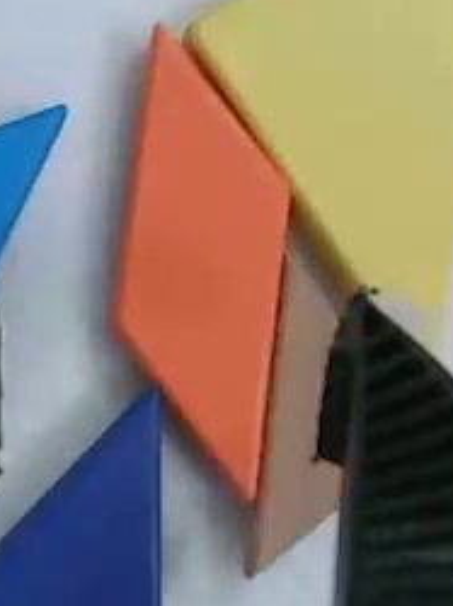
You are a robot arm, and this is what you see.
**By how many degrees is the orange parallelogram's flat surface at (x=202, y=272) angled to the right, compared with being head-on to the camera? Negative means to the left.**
9

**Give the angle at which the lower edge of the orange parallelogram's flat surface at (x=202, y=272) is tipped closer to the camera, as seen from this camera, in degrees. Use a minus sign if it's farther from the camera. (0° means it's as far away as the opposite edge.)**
4

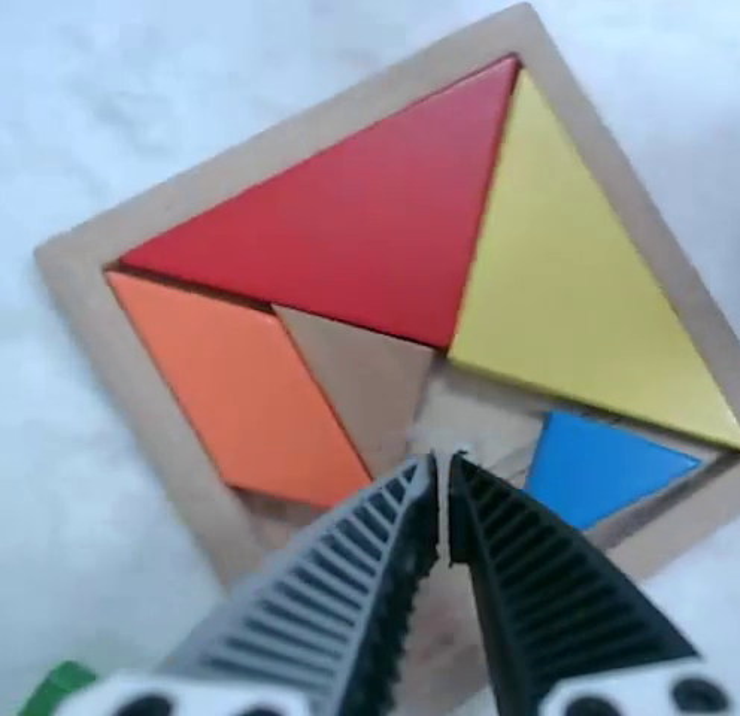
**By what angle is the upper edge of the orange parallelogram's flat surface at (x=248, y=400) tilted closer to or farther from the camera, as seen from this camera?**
farther from the camera by 1°

